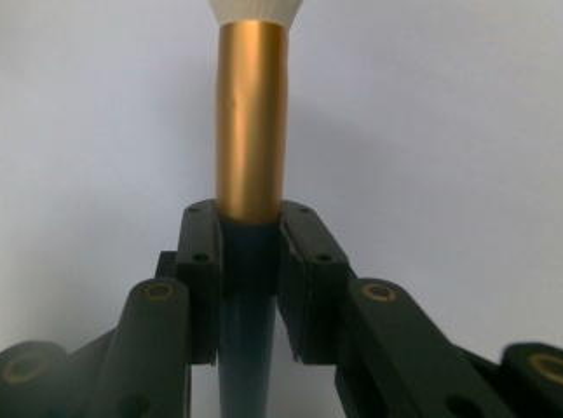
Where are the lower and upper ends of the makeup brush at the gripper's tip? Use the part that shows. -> (247, 224) and (255, 0)
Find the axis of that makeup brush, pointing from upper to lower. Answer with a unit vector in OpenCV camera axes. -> x=-0.06, y=0.96, z=0.26
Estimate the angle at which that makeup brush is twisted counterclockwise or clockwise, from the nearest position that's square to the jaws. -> 0°
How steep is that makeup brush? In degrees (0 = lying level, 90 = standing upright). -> 23°
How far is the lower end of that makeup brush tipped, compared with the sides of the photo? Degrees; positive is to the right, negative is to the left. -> -2
